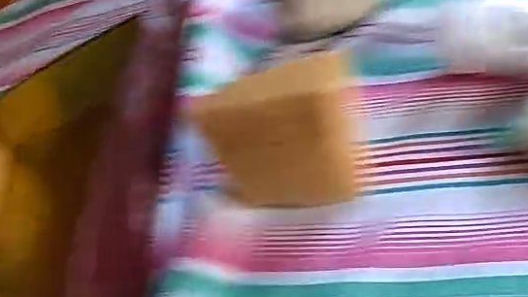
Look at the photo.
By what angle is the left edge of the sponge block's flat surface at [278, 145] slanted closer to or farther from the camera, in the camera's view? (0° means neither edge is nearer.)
farther from the camera by 19°
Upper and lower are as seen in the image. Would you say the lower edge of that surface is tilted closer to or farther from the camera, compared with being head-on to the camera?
farther from the camera
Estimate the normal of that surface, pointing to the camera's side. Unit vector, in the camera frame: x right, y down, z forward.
[-0.28, 0.58, -0.76]
